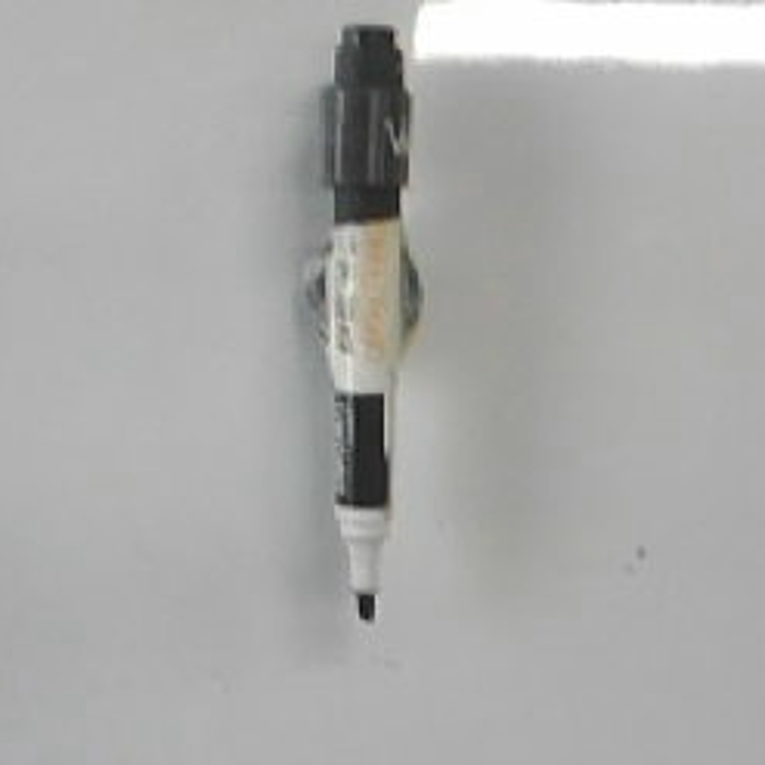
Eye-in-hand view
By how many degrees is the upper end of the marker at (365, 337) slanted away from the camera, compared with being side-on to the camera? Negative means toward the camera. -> -8
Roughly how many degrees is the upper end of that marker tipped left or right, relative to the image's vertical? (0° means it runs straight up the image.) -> right by 1°
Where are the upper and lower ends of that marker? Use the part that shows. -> (368, 26) and (361, 620)
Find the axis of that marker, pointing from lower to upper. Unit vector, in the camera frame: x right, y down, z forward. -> x=0.01, y=-0.99, z=-0.16
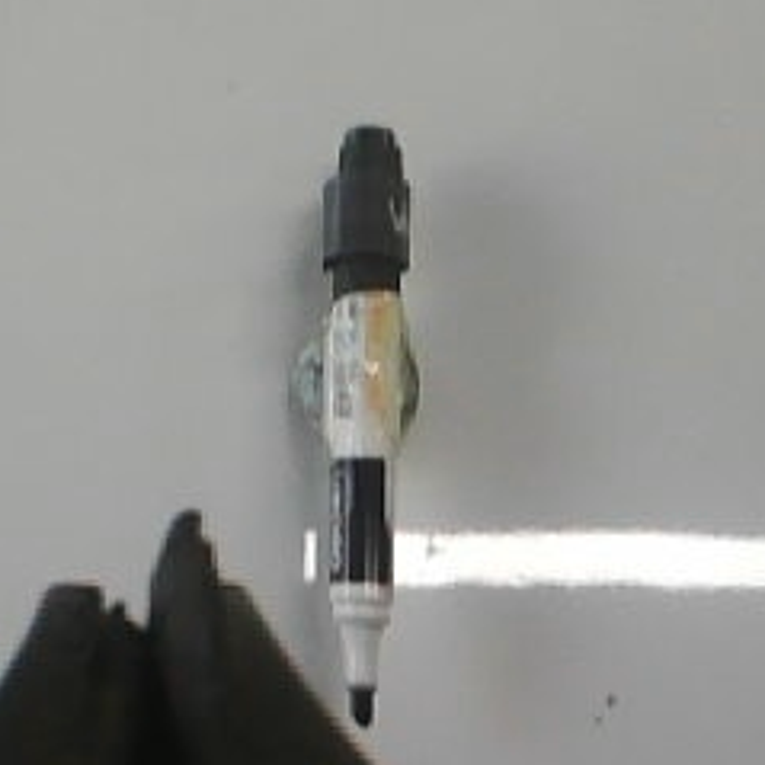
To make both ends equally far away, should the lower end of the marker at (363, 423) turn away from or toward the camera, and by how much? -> turn it away from the camera by 8°
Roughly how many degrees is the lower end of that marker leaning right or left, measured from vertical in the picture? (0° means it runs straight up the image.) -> left by 1°
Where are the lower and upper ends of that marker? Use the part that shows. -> (358, 724) and (369, 129)
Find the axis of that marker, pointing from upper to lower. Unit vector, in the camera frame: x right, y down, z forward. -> x=-0.02, y=0.99, z=-0.16
